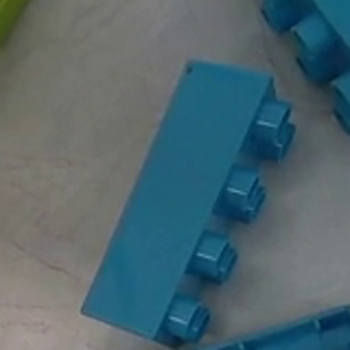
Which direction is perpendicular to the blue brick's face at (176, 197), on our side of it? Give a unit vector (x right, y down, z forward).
[-0.18, -0.26, -0.95]

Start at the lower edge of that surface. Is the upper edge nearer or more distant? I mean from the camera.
more distant

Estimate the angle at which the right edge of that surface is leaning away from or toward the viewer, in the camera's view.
toward the viewer by 10 degrees

